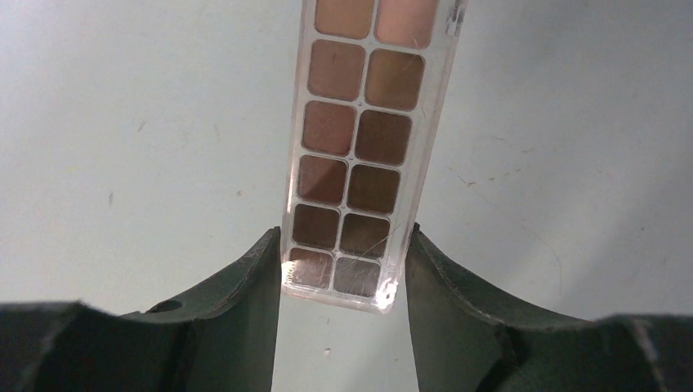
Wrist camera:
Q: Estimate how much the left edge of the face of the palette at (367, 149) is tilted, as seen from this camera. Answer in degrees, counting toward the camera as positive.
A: -4
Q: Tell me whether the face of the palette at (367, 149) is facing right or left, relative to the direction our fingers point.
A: Left
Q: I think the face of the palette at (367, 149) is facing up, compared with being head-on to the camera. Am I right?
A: No
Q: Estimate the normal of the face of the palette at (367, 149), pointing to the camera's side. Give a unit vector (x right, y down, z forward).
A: (-0.12, 0.30, -0.95)
